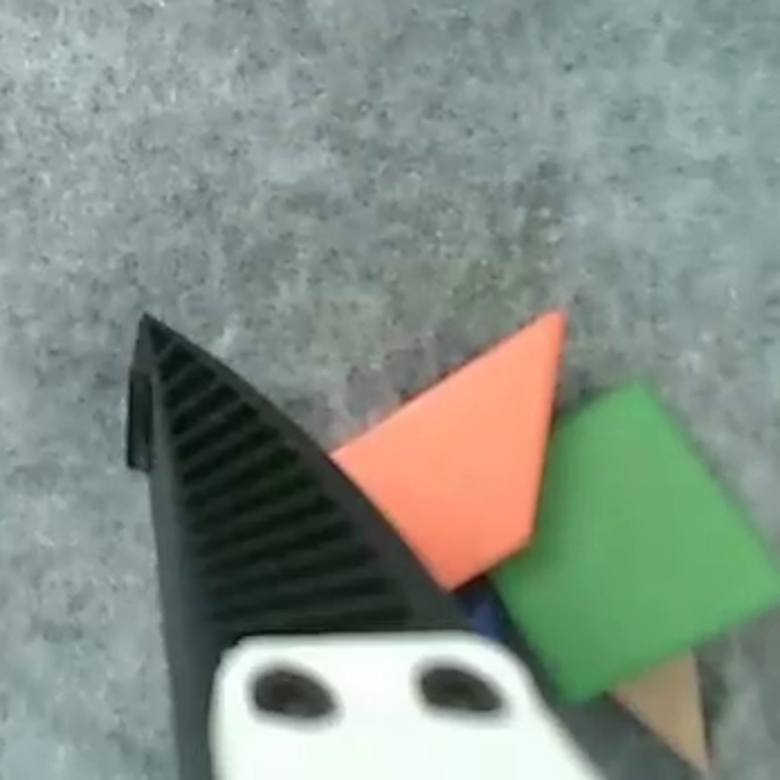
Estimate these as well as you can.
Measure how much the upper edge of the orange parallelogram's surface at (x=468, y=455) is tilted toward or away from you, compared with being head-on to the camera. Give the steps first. Normal (right, down, forward): x=-0.15, y=-0.18, z=-0.97
Result: 7 deg away
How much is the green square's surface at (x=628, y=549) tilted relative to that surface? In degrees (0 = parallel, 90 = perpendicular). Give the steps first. Normal (right, down, forward): x=-0.04, y=-0.18, z=-0.98
Other normal: x=-0.15, y=-0.18, z=-0.97
Result: 6 deg
